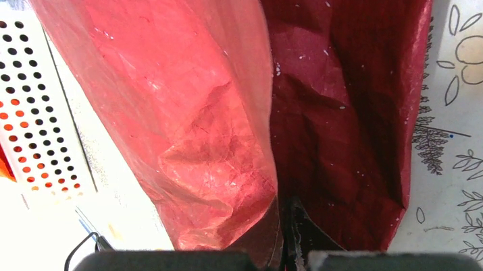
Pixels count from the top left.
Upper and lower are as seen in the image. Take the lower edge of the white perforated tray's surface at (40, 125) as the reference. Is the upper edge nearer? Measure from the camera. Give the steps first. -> Normal (right, down, forward): (0.68, 0.18, -0.72)
Result: Yes.
